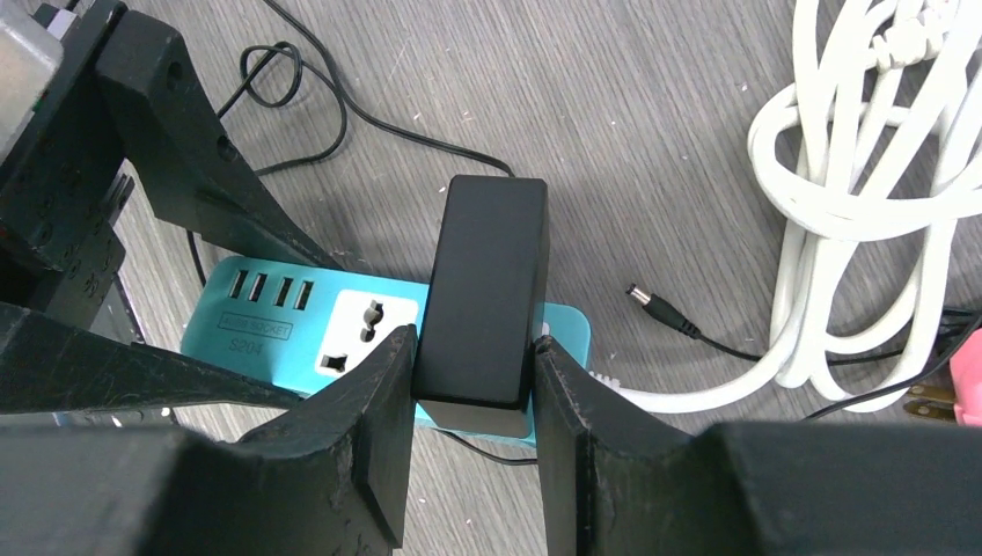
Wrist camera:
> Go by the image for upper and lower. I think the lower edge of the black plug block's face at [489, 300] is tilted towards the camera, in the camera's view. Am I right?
yep
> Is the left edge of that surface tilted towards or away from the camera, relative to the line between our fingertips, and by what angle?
6° away
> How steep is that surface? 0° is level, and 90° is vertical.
23°
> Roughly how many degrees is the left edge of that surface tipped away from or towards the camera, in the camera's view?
6° away
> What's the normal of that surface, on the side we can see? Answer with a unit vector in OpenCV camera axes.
x=-0.10, y=-0.35, z=-0.93
